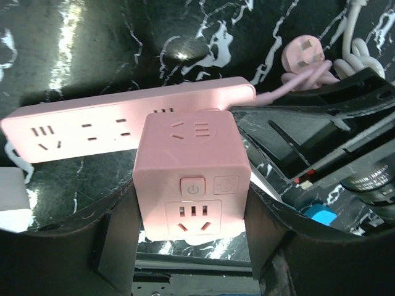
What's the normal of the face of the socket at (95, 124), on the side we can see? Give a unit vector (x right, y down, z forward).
x=0.09, y=0.56, z=-0.82

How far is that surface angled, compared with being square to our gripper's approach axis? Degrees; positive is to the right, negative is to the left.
6

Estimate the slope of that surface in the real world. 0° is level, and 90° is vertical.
10 degrees

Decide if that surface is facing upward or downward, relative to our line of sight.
downward

